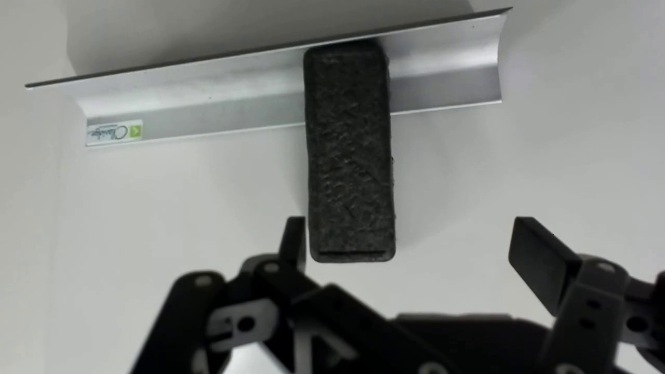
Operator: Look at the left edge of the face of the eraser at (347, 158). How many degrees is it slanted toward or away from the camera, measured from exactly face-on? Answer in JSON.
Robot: {"direction": "away", "degrees": 4}
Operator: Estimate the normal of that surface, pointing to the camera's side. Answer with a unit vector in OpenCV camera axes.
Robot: x=-0.11, y=-0.01, z=-0.99
